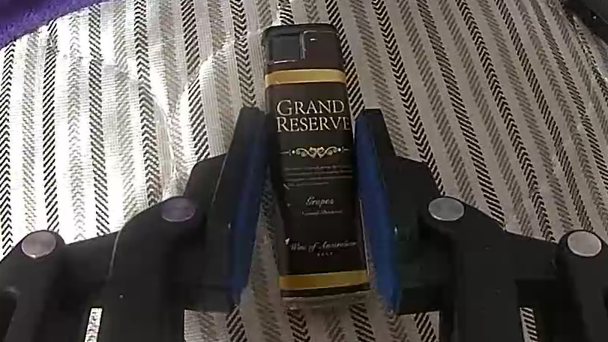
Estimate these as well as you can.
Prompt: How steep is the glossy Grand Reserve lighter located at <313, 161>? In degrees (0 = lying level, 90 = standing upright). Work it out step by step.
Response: Ends: lower <325, 297>; upper <302, 24>
Axis, upper to lower (right, down, forward): [0.07, 0.99, -0.15]
Up: [0.10, -0.19, -0.98]
Result: 2 degrees

